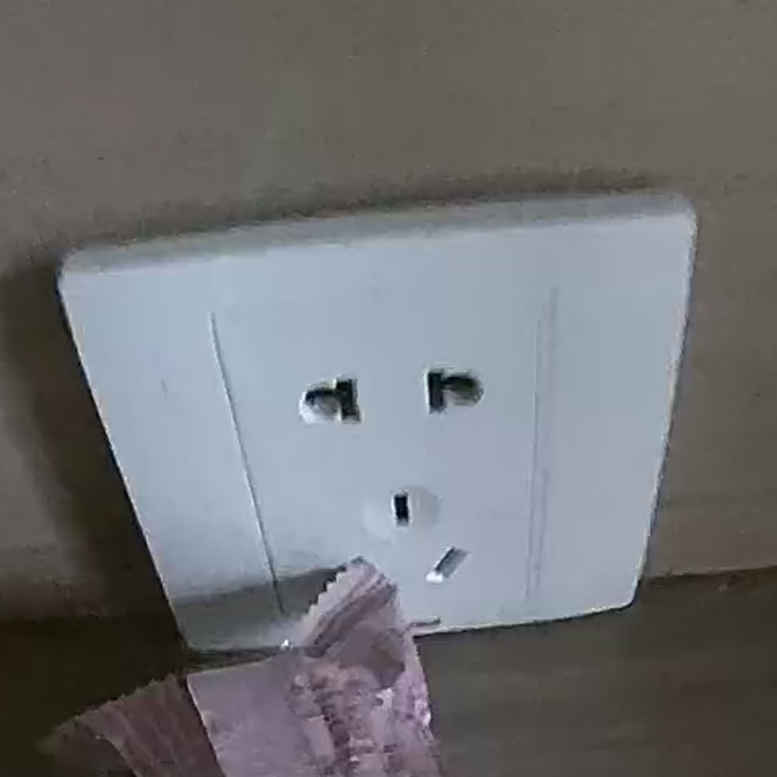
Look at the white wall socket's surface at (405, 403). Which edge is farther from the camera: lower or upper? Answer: Lower.
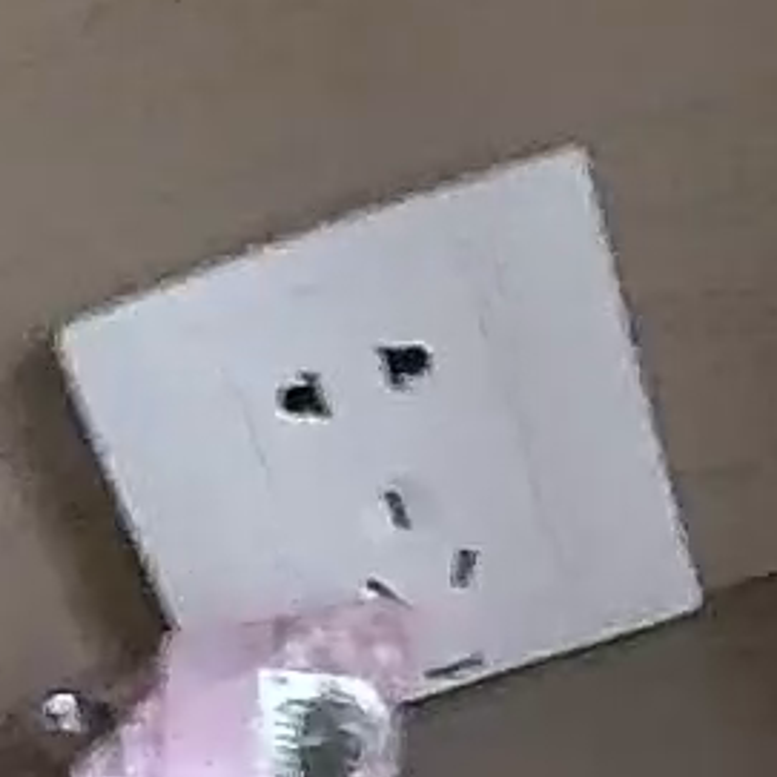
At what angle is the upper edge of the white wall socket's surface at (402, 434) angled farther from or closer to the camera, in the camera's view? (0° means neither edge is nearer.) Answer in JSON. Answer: {"direction": "closer", "degrees": 20}
